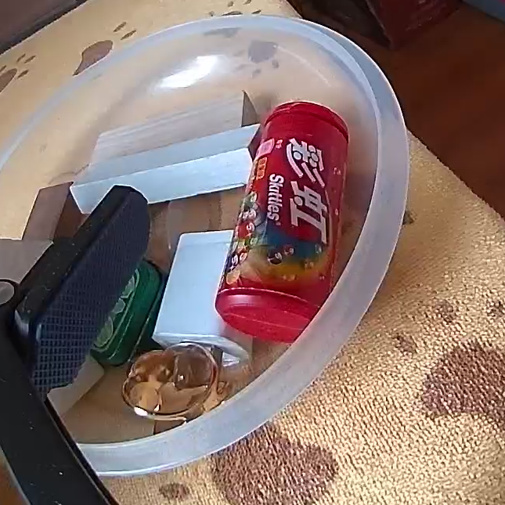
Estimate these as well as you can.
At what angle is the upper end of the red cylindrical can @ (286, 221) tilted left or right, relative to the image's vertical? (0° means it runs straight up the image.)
11 degrees right

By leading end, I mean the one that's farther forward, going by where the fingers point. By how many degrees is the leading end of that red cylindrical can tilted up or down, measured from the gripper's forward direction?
19 degrees up

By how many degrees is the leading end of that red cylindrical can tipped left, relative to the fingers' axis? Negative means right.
-4

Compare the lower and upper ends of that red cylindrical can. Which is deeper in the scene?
upper

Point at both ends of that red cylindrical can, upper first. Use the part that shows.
(309, 102) and (265, 339)

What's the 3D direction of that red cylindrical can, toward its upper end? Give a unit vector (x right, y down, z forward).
(0.20, -0.84, 0.50)

